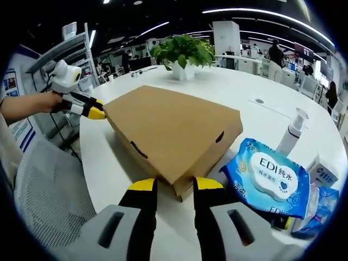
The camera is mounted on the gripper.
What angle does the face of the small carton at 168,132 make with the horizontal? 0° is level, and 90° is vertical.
1°

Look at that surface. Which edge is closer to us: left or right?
right

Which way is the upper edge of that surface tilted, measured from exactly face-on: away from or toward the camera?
away

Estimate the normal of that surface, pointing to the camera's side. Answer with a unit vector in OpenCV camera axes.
(-0.15, -0.74, -0.65)

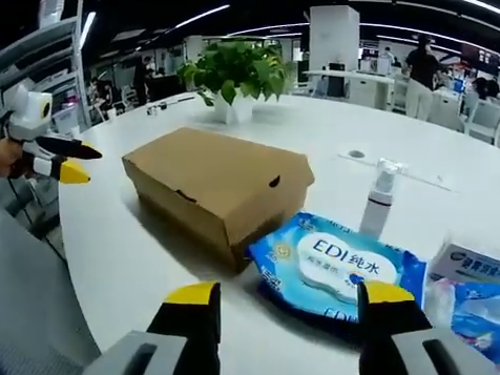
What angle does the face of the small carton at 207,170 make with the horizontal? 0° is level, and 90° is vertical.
1°

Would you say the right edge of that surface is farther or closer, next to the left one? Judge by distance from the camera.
closer

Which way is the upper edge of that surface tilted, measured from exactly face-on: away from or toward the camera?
away

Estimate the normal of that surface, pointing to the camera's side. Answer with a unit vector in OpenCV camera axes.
(-0.11, -0.82, -0.56)

